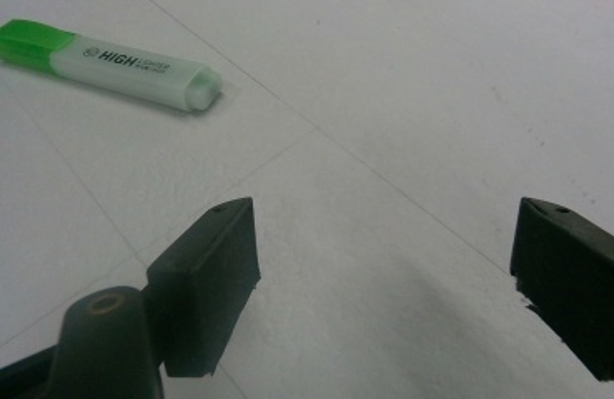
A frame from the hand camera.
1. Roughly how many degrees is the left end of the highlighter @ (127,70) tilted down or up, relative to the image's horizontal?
14 degrees up
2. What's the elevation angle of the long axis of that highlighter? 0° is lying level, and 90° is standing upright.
1 degree
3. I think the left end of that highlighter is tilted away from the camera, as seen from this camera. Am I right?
yes
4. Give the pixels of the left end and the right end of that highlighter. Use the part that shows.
(0,37) and (220,93)
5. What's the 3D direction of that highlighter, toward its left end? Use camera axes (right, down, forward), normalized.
x=-0.93, y=-0.27, z=0.26
